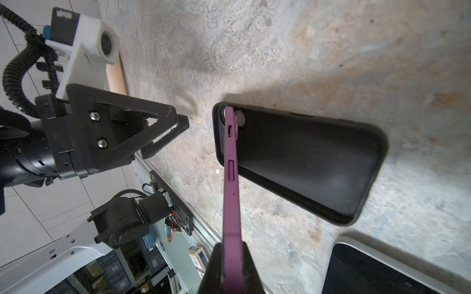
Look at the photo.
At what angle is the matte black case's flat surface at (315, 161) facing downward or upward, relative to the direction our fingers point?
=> 1 degree down
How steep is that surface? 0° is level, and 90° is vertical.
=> 2 degrees
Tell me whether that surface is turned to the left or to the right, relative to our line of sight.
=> left
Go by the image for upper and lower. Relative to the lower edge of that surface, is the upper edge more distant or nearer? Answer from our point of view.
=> nearer
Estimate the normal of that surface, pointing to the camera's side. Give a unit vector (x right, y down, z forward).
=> x=-0.66, y=0.29, z=-0.70
